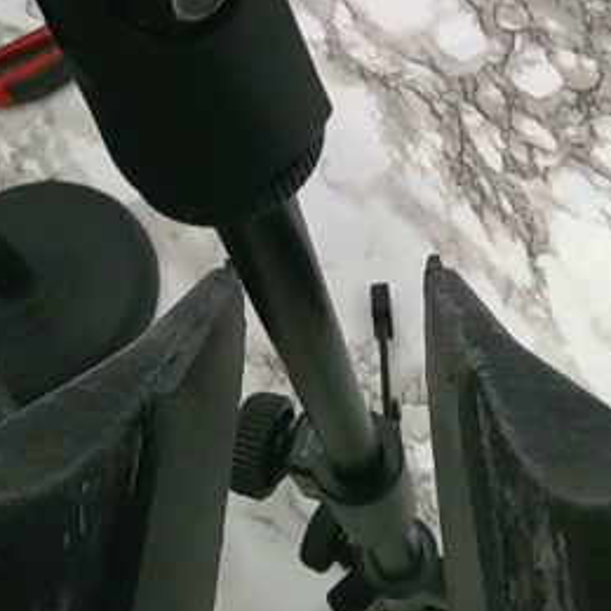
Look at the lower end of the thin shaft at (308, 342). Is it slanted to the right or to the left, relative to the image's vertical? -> To the right.
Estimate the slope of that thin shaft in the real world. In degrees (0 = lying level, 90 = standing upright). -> 89 deg.
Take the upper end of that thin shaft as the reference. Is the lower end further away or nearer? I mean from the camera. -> Further away.
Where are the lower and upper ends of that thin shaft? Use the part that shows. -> (360, 476) and (259, 214)
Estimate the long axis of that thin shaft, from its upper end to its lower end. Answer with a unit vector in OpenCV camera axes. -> [0.16, 0.44, 0.88]
